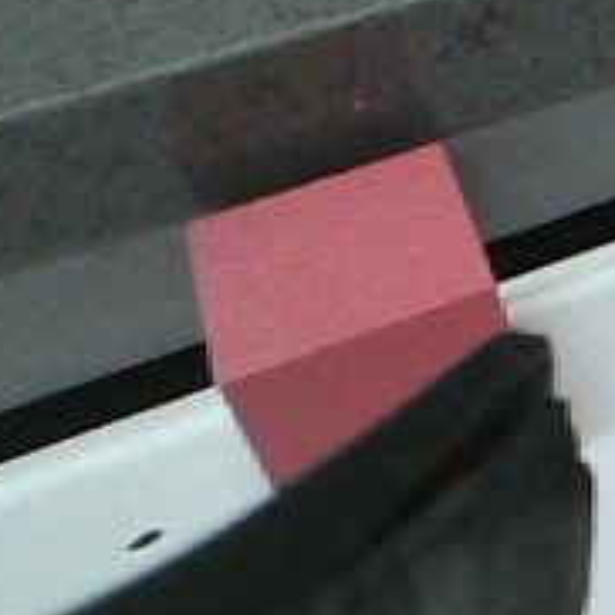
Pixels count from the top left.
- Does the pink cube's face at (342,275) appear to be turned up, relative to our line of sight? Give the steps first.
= Normal (right, down, forward): (-0.32, -0.72, -0.61)
Result: yes
